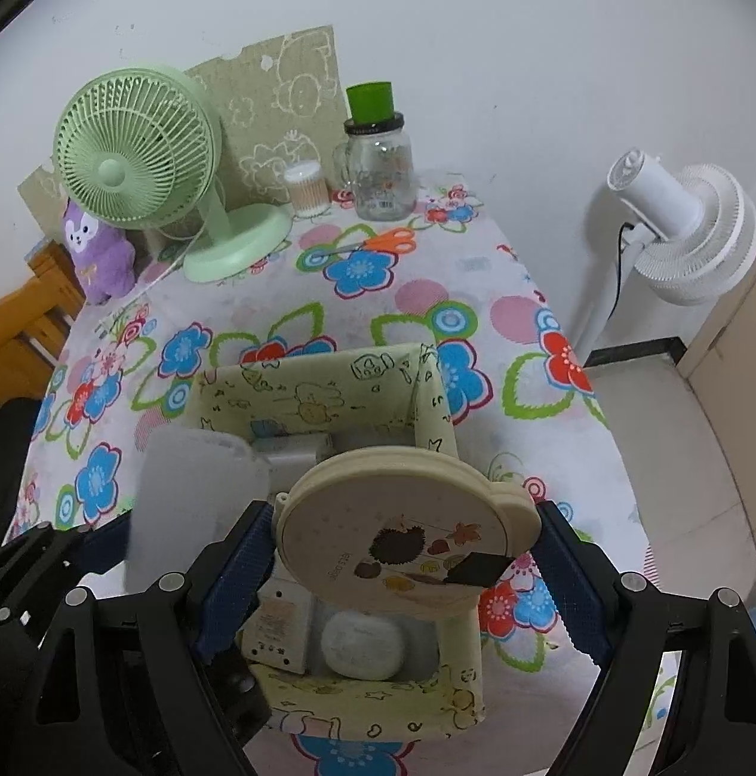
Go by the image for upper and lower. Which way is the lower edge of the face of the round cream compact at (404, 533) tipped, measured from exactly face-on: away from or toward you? away
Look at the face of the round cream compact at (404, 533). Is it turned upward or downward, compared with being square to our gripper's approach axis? down
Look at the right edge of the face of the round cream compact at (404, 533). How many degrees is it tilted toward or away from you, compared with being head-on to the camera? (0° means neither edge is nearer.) 0 deg
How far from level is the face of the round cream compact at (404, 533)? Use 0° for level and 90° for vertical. 57 deg
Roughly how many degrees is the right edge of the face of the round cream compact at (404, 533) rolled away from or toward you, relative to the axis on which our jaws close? 1 deg toward
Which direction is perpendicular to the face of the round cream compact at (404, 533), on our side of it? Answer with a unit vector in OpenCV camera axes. (-0.07, 0.40, -0.91)
